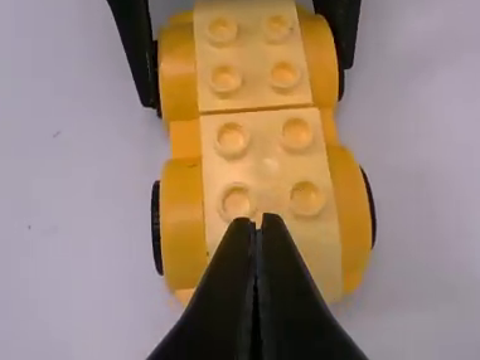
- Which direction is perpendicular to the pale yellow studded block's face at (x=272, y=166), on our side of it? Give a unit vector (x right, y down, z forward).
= x=-0.03, y=-0.25, z=-0.97
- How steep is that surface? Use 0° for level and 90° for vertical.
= 2 degrees
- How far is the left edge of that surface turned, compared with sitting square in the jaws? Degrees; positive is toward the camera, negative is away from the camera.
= 1
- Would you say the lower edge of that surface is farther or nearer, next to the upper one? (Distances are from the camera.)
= Nearer
